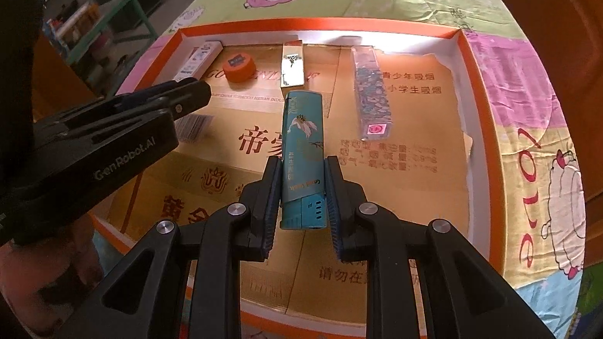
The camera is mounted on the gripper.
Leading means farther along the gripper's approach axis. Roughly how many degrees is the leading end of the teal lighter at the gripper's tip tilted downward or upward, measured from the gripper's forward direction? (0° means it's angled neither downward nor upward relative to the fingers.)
up by 40 deg

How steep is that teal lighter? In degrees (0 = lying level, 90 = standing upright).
4 deg

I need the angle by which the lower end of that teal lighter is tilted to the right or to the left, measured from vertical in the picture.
right by 2 deg

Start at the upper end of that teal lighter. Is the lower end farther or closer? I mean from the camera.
closer

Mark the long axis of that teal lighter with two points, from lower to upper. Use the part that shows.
(305,229) and (301,90)

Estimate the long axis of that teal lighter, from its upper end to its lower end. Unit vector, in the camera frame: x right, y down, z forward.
(0.02, 0.95, -0.32)

